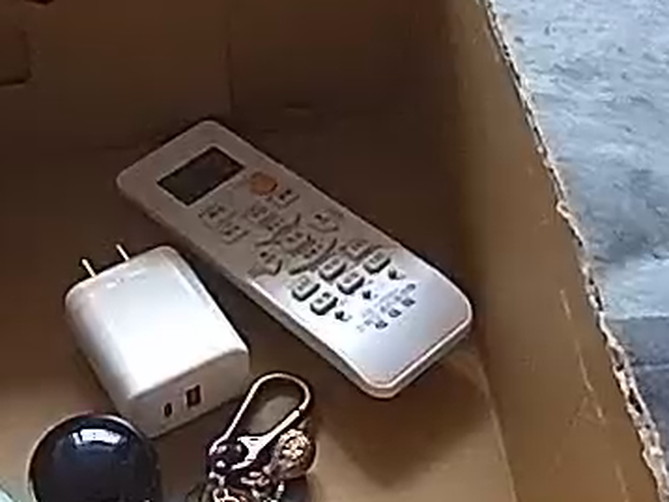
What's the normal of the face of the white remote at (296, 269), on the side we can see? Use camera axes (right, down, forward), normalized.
(-0.05, -0.69, -0.72)
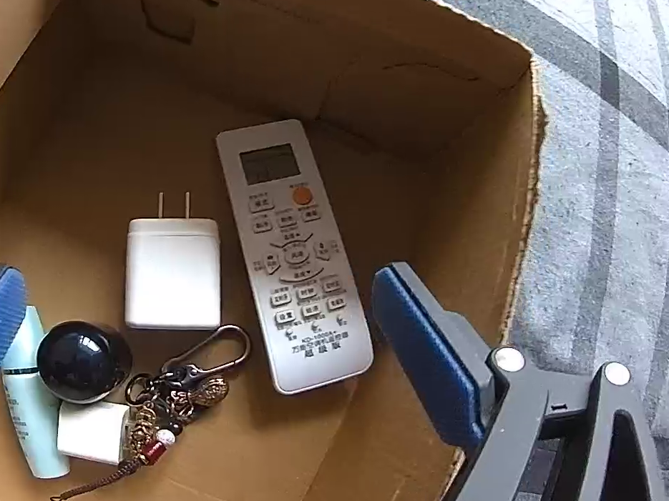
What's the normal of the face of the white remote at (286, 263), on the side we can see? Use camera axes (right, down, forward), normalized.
(0.22, -0.28, -0.93)
